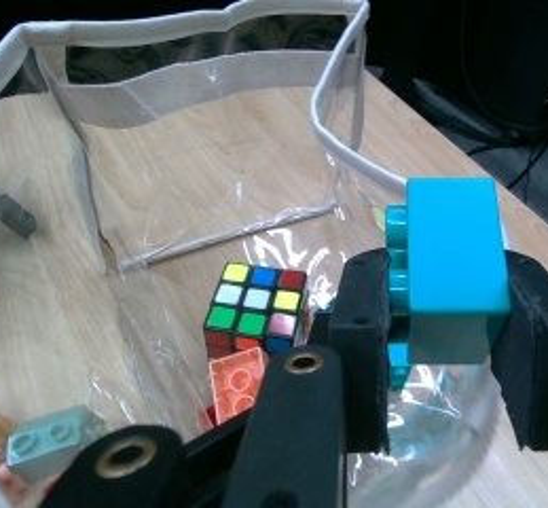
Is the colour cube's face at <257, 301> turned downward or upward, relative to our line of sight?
Up.
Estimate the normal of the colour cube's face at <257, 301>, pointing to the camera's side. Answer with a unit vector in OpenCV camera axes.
(-0.01, -0.65, -0.76)
